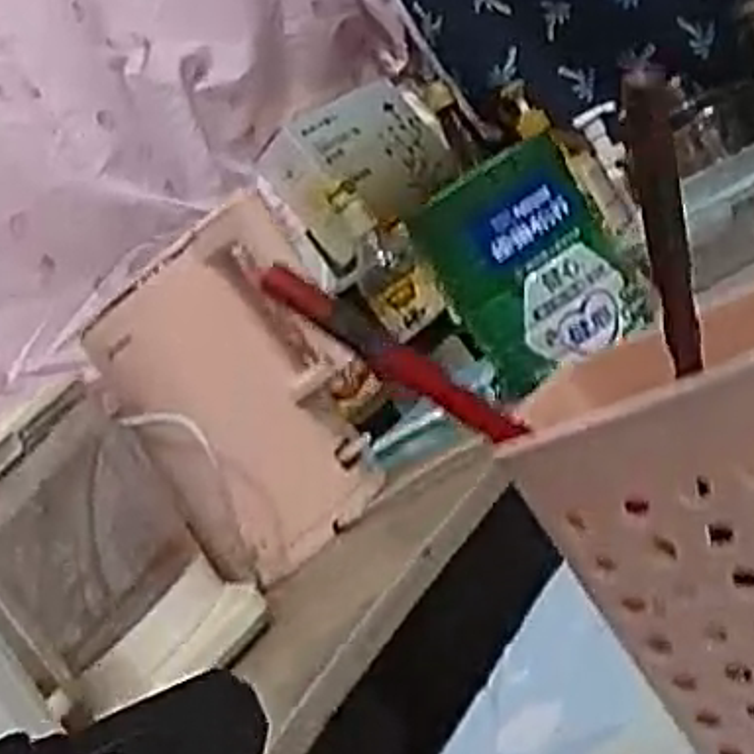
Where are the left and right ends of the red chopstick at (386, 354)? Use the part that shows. (255, 265) and (519, 443)
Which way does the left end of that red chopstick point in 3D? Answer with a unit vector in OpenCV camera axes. x=-0.84, y=-0.53, z=-0.13
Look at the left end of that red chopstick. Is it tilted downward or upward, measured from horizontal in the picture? Upward
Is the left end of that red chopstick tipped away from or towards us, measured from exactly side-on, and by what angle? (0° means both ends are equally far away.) 7 deg towards us
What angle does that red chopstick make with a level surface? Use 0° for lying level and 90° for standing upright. 67 deg
